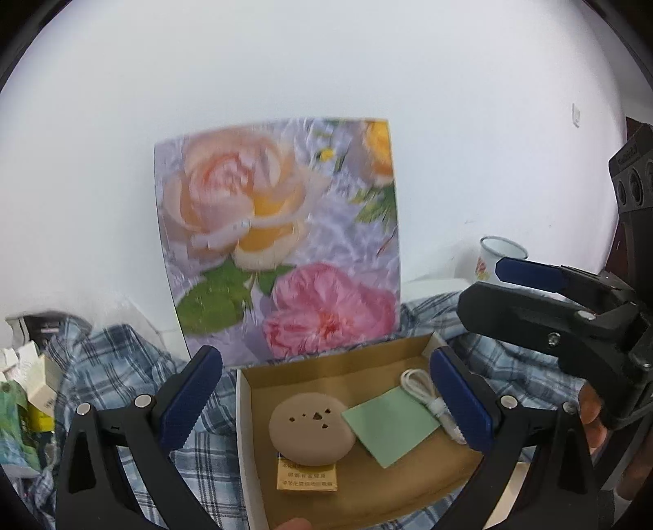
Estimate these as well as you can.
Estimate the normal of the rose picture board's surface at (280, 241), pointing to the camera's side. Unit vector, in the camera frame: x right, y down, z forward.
x=0.22, y=0.18, z=-0.96
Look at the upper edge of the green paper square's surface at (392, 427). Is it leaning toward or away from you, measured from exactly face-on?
Away.
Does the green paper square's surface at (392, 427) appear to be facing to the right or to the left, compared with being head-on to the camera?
Right.
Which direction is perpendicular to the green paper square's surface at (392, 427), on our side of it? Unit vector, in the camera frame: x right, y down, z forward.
x=0.27, y=-0.85, z=-0.45
